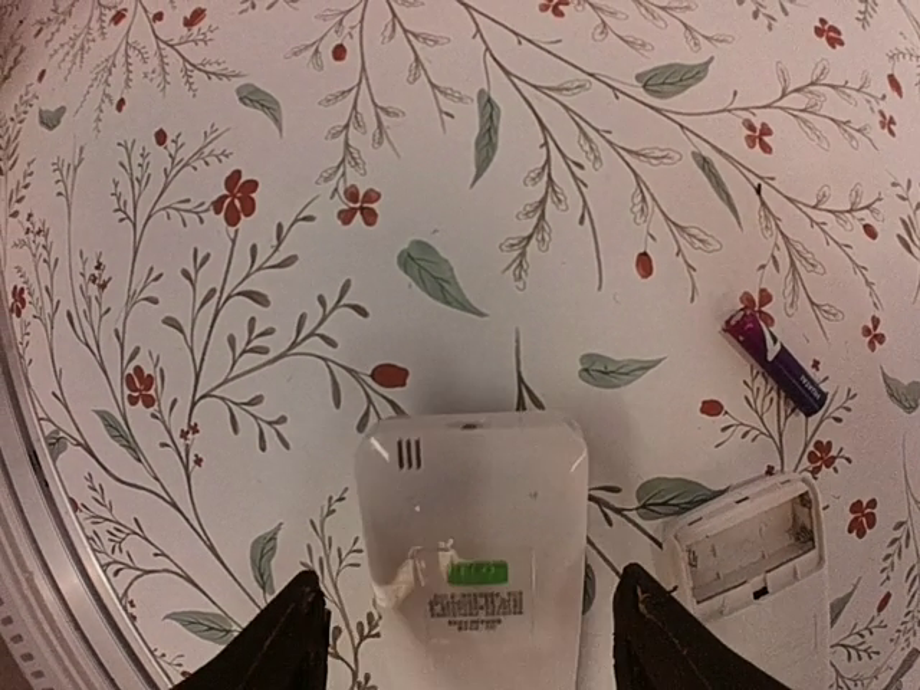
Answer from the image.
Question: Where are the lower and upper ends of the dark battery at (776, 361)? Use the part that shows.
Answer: (820, 409) and (731, 315)

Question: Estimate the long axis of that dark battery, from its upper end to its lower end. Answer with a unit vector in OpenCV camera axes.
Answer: x=0.76, y=0.65, z=-0.09

